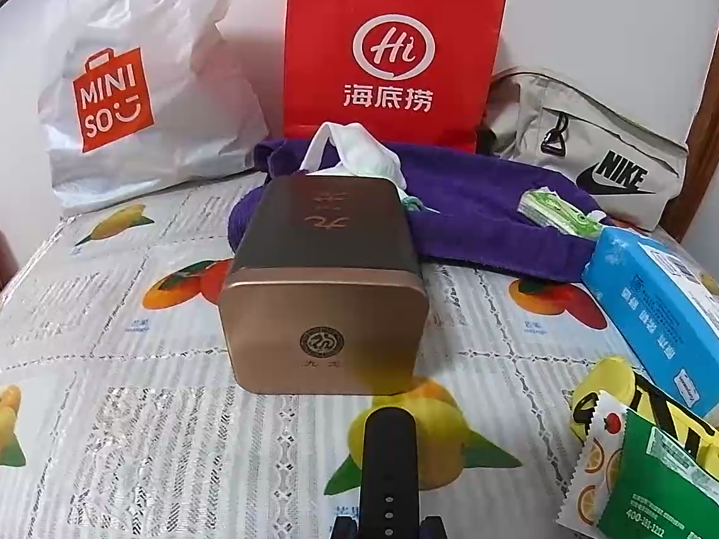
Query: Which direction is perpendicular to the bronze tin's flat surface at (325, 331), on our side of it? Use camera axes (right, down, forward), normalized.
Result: x=0.05, y=0.50, z=-0.86
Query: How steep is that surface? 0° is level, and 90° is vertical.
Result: 87 degrees
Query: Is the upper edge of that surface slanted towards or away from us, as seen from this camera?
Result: towards
